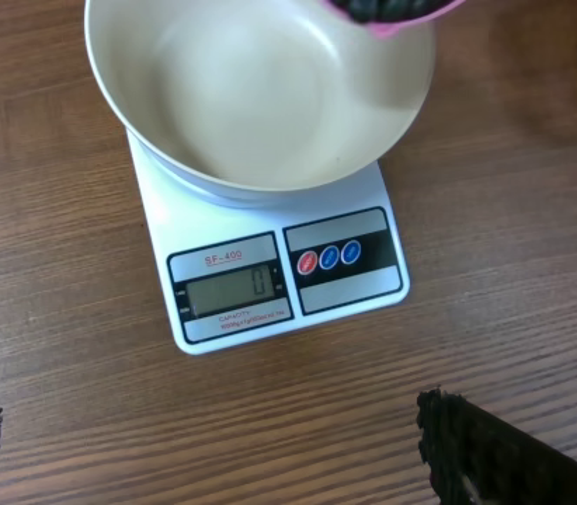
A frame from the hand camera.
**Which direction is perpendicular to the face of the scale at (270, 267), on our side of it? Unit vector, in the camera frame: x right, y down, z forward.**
(0.24, -0.07, -0.97)

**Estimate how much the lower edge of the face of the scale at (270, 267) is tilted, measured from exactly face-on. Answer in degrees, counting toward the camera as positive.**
2

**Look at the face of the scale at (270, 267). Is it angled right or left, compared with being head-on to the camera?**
right

